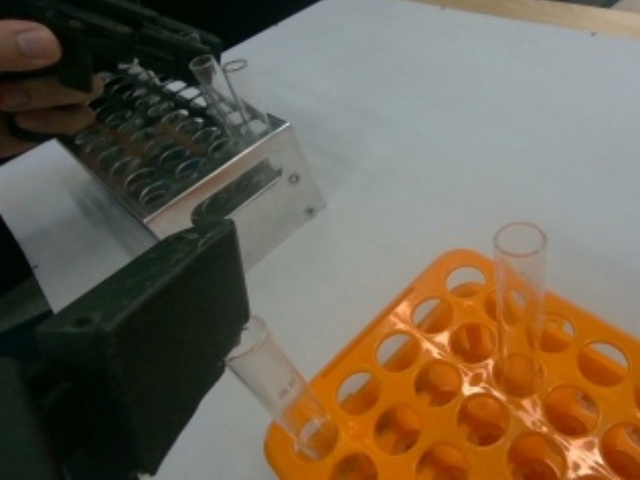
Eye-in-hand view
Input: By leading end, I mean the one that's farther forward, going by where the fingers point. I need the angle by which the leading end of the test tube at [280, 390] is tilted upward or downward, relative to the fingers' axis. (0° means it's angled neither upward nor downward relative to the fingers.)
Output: 63 deg down
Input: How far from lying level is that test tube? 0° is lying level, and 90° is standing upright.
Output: 86 deg
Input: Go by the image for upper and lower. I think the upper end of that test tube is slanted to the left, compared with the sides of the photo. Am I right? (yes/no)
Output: Yes
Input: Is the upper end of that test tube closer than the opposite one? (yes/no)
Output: Yes
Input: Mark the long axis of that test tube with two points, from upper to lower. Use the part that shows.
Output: [232, 329] and [329, 451]
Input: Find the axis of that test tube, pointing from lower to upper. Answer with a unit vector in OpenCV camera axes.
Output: x=-0.29, y=-0.70, z=-0.65
